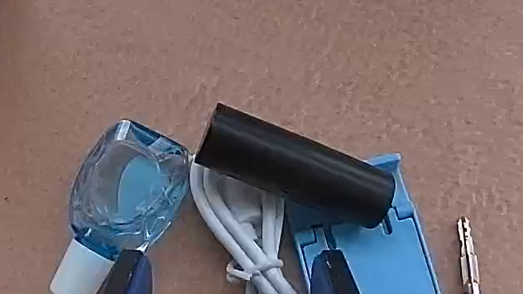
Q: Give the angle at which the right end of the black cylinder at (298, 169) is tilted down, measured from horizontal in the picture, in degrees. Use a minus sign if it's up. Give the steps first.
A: Ends: right (392, 205); left (204, 132)
Result: 21
